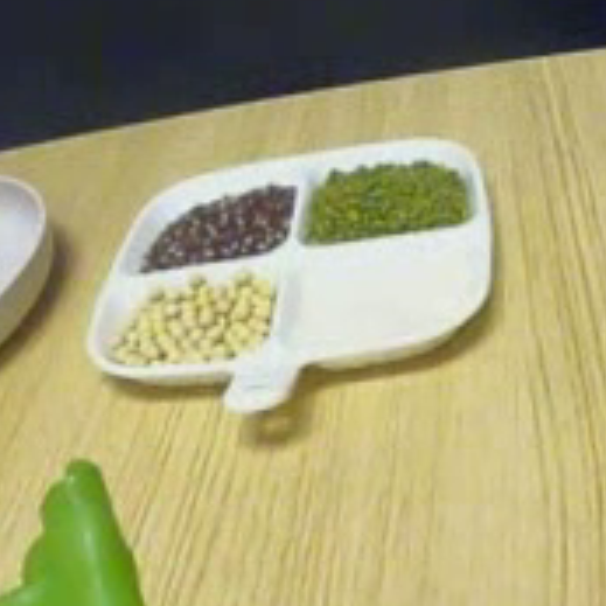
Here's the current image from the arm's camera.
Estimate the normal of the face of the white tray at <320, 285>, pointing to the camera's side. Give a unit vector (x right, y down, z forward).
x=-0.28, y=-0.78, z=-0.56

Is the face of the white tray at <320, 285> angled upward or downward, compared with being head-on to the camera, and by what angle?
up by 55 degrees

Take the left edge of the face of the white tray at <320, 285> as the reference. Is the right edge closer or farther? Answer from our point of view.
closer

